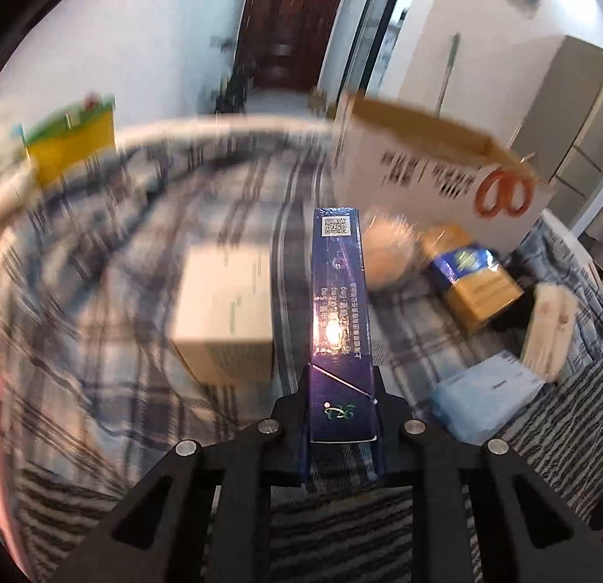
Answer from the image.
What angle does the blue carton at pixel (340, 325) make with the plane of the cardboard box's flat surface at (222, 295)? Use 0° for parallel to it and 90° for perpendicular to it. 10 deg
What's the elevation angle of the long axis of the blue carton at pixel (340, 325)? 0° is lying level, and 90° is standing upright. 12 deg
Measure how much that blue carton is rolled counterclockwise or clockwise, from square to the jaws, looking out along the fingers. 3 deg CCW
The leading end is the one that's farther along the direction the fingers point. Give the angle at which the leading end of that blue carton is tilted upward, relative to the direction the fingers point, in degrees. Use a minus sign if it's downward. 50
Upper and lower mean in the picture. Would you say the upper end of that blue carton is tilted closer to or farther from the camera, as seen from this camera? farther
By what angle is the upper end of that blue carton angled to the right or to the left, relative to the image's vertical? 2 deg left
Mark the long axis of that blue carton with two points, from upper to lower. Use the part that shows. (335, 208) and (345, 443)
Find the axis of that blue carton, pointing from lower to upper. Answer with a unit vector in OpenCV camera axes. x=0.03, y=-0.89, z=0.45
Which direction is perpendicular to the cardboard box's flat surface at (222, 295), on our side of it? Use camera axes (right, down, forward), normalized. x=0.14, y=-0.60, z=-0.79
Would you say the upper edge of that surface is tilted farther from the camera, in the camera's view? yes
